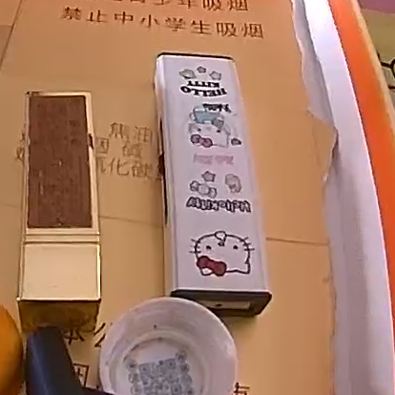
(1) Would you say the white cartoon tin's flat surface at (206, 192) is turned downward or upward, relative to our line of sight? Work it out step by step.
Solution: Normal (right, down, forward): x=0.17, y=-0.55, z=-0.82
Result: Up
